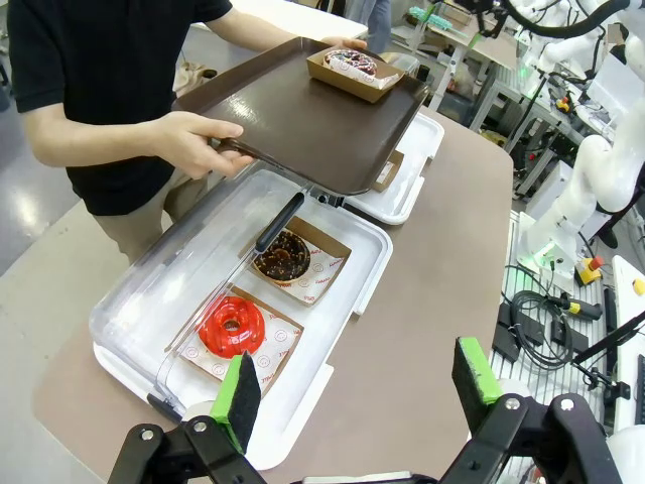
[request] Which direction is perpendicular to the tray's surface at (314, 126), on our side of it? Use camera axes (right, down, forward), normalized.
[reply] x=0.21, y=-0.57, z=-0.79
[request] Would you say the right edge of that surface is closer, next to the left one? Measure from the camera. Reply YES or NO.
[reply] NO
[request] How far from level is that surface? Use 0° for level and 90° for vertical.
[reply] 2°
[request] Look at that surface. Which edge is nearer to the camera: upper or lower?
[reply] Lower
